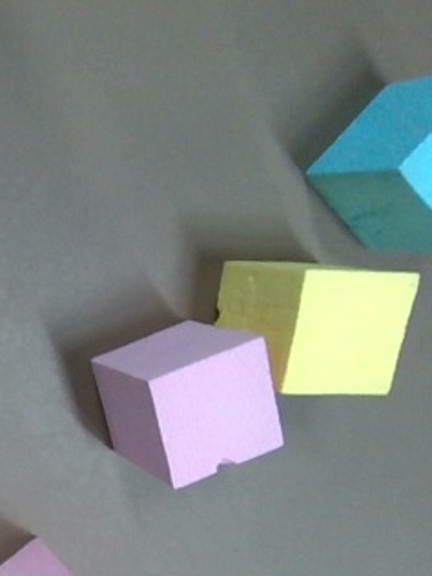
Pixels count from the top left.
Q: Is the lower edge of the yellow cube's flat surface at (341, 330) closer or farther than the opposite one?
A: farther
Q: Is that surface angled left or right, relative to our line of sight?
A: right
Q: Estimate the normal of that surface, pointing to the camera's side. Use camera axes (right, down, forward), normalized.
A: [0.55, 0.11, -0.83]
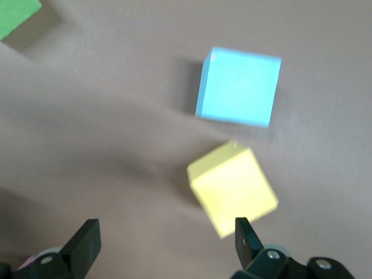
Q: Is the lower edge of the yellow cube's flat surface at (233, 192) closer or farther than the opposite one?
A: farther
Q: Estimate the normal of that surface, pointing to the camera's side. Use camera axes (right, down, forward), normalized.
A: [0.04, 0.09, -0.99]
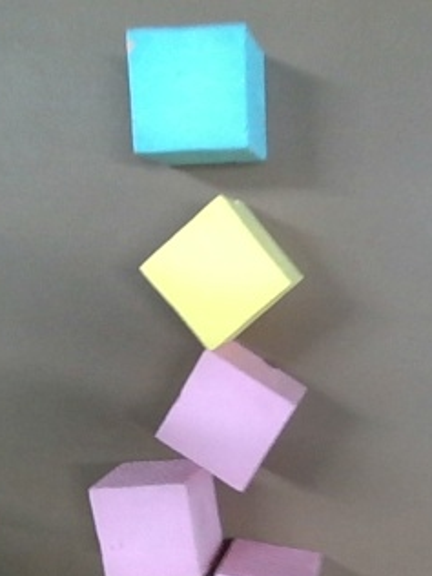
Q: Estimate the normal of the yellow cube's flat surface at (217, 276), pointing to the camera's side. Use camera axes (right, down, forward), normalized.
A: [-0.24, 0.04, -0.97]
